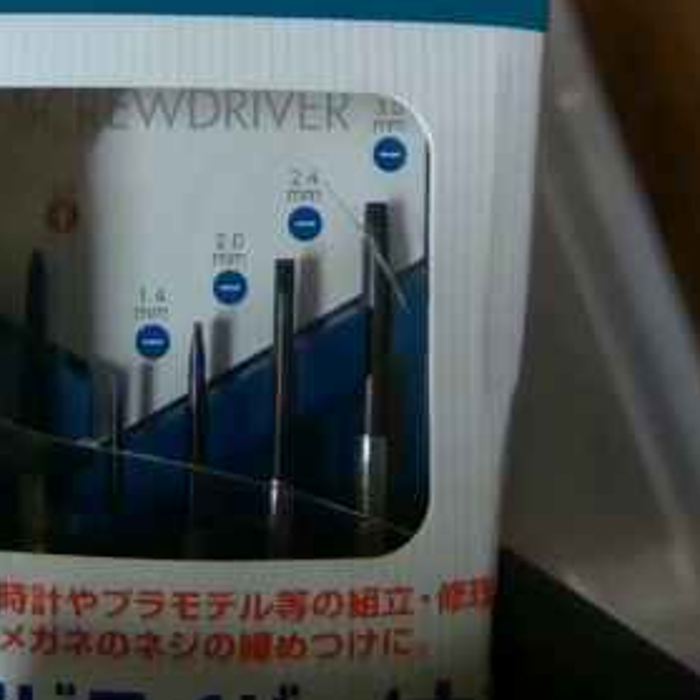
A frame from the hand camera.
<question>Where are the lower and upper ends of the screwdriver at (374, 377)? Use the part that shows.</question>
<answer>(371, 553) and (377, 204)</answer>
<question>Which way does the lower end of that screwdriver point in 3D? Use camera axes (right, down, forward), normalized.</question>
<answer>(-0.02, 1.00, -0.06)</answer>
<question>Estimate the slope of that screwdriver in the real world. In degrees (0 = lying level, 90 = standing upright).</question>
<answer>14 deg</answer>
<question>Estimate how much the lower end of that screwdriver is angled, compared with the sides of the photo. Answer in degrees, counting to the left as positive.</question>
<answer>1</answer>
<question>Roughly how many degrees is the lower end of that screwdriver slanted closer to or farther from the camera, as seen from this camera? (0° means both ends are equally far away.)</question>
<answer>closer by 2 deg</answer>
